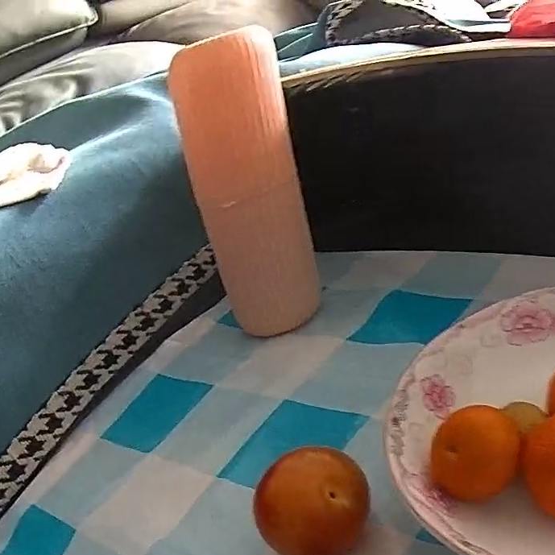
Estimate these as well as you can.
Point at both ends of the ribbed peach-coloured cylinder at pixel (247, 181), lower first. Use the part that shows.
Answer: (282, 332) and (225, 33)
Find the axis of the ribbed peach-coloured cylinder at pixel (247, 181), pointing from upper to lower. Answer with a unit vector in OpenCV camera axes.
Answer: [0.24, 0.90, 0.37]
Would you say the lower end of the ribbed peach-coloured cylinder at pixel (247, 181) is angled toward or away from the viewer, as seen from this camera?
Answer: away
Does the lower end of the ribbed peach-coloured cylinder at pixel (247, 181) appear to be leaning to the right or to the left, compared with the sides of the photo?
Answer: right
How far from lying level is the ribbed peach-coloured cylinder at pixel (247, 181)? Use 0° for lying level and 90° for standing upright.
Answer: 85 degrees
